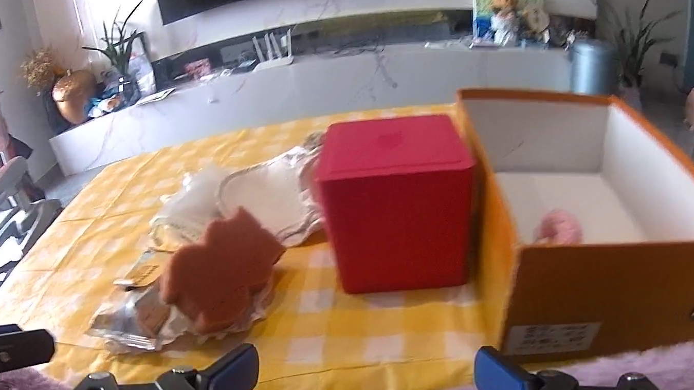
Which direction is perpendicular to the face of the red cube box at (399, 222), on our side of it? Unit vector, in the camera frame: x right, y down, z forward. (-0.06, 0.51, -0.86)
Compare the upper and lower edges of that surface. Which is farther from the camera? lower
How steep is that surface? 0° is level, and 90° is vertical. 89°
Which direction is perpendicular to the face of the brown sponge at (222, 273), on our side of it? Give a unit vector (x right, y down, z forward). (0.61, -0.53, -0.59)
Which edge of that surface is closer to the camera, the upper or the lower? lower
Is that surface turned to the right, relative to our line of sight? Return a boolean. true
